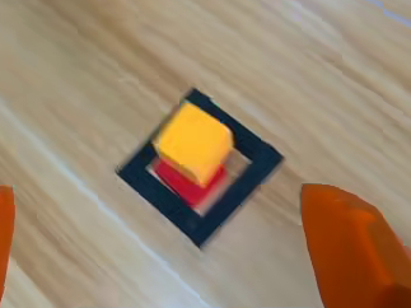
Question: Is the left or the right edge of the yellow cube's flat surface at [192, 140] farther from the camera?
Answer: Left.

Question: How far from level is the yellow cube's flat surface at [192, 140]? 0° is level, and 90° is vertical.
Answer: 2 degrees.

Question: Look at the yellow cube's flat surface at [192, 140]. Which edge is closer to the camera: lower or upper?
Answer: Lower.

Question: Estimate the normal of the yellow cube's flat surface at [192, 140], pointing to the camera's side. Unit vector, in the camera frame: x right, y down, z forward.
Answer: x=-0.13, y=-0.32, z=-0.94

